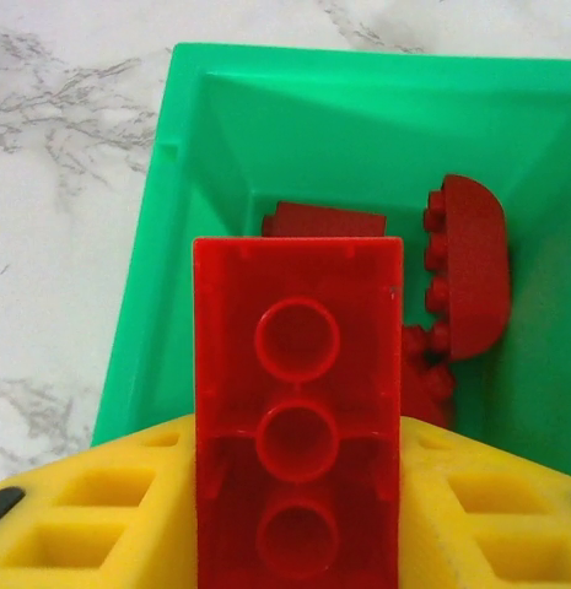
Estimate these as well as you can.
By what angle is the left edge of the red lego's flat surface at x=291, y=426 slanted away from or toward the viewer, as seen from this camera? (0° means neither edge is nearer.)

1° away from the viewer.

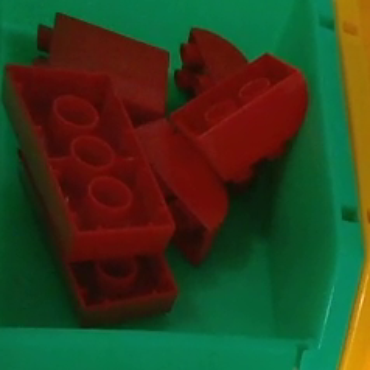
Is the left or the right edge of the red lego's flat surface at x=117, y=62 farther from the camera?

The right edge.

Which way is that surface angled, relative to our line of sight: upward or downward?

Upward.

